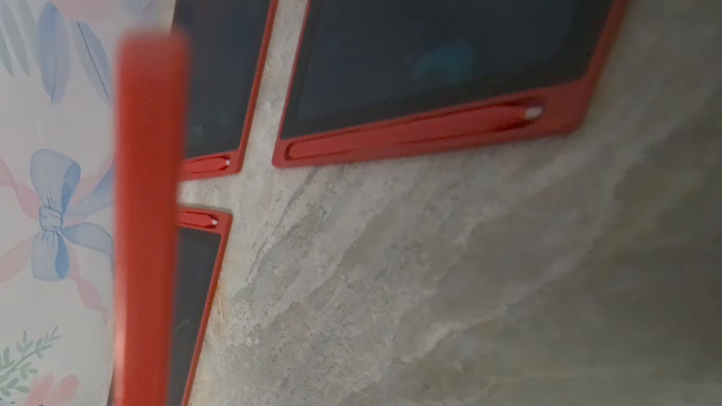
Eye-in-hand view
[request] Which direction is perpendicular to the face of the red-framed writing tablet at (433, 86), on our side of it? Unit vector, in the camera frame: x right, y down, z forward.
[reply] [-0.56, -0.22, -0.79]
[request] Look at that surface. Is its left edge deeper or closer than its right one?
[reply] Deeper
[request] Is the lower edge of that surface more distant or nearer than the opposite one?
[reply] Nearer
